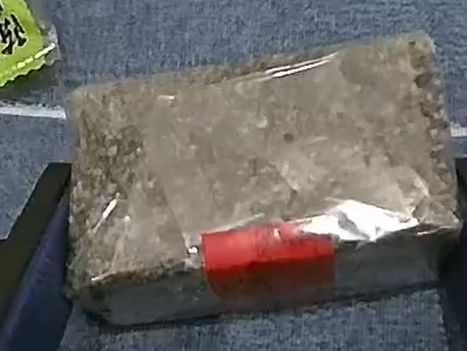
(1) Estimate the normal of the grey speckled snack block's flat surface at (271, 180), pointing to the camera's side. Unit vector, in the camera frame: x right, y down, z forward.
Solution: x=-0.12, y=-0.36, z=-0.93
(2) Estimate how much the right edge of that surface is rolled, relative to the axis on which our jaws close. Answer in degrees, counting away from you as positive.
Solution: -5
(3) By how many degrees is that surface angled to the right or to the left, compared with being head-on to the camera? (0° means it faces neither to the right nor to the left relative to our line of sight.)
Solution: left by 4°
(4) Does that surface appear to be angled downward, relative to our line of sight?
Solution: no
